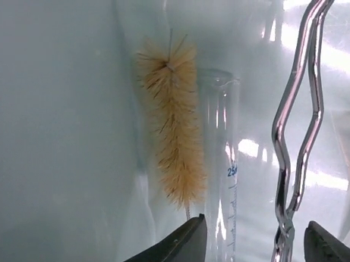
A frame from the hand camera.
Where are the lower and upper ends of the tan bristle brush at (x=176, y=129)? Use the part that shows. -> (x=188, y=218) and (x=164, y=32)
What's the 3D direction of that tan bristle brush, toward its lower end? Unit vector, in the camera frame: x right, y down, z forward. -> x=0.10, y=0.88, z=0.46
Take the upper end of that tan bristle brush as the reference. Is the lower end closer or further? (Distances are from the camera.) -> further
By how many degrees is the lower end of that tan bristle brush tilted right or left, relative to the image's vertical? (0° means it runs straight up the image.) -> 7° right
